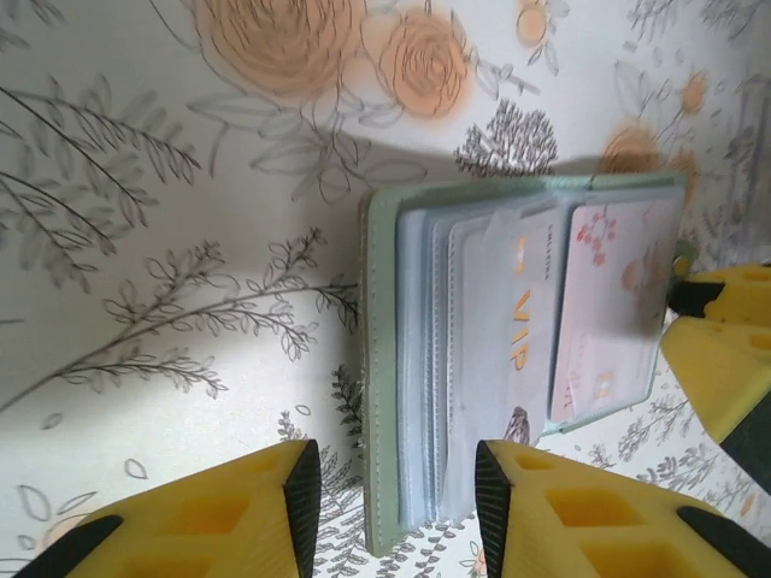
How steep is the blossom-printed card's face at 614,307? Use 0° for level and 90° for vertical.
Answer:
3°
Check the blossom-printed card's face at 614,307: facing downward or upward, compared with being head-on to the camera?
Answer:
Downward
